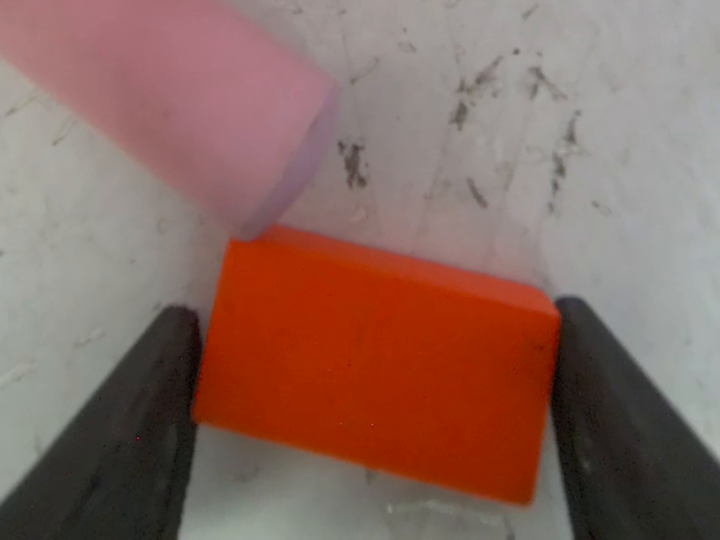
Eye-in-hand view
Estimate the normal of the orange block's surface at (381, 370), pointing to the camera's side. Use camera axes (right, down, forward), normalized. (-0.05, 0.27, -0.96)
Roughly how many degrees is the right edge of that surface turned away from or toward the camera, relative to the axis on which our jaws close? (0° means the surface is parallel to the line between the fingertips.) toward the camera by 2 degrees
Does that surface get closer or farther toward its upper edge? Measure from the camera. closer
